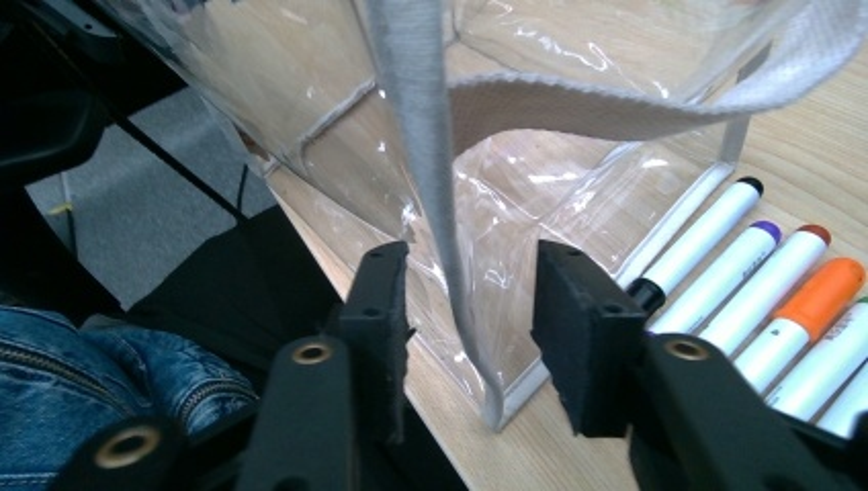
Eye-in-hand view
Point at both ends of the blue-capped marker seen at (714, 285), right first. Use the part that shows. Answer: (775, 226) and (660, 339)
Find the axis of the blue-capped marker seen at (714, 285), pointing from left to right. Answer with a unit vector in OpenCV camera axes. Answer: [0.77, -0.59, 0.23]
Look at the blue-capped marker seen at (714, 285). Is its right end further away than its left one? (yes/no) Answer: yes
